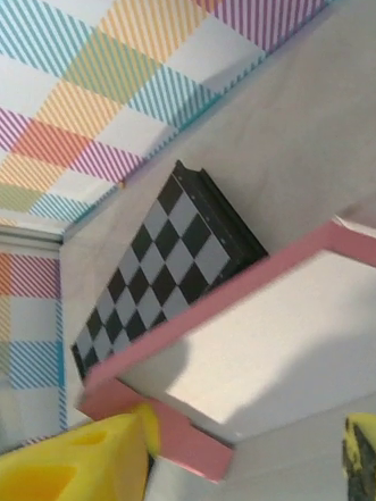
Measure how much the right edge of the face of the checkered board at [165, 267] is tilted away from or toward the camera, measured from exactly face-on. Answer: 55° toward the camera
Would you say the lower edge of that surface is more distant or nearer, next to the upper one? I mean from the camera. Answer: Nearer
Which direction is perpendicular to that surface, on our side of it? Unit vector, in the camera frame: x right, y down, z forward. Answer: x=-0.78, y=-0.13, z=-0.61
